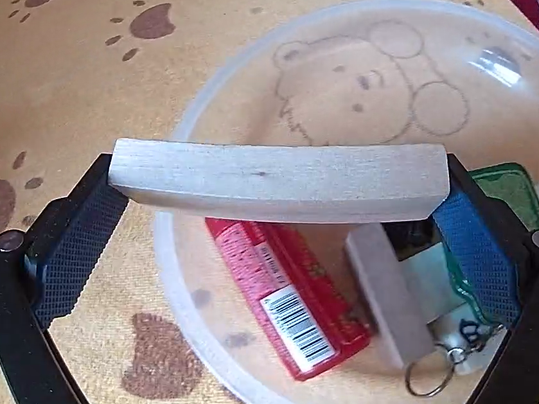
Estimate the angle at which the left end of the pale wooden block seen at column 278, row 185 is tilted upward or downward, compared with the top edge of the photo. Up by 2°.
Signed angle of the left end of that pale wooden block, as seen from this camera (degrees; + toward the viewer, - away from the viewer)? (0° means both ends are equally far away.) -5
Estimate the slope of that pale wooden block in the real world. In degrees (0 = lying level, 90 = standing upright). 4°.
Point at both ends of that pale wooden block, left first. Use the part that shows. column 109, row 170 and column 448, row 184
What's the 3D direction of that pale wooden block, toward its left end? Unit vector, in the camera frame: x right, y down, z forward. [-0.99, -0.05, 0.09]
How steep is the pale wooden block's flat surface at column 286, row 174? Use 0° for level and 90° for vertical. 11°.
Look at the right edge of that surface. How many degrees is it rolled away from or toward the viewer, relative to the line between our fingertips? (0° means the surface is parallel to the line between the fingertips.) Toward by 4°.
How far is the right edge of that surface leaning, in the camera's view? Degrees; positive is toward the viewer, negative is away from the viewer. 3
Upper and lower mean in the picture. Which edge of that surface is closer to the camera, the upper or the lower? Lower.
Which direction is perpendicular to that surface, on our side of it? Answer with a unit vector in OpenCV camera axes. [-0.09, -0.23, -0.97]
